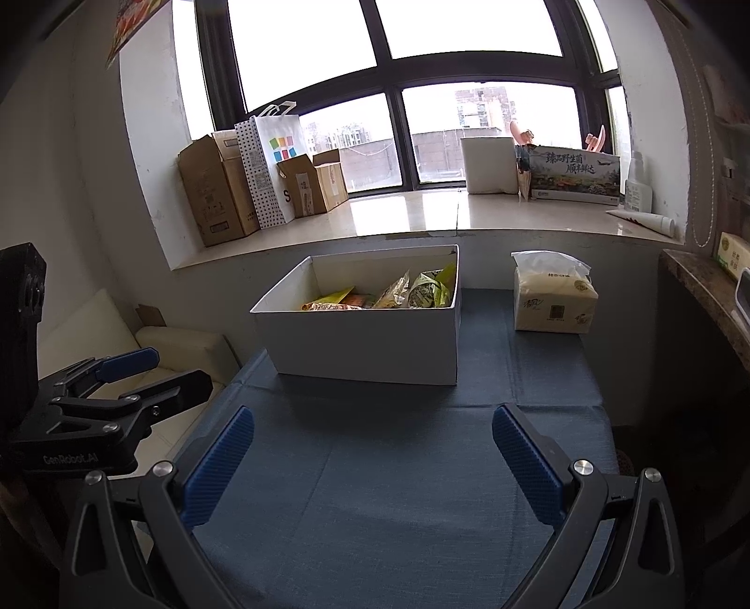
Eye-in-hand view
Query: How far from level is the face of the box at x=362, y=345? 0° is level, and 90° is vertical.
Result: 90 deg
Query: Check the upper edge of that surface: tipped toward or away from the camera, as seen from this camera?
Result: Toward
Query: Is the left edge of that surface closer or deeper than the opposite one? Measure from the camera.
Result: Deeper
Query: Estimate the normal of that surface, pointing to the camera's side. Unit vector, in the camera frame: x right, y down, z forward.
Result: (-0.26, 0.52, -0.81)
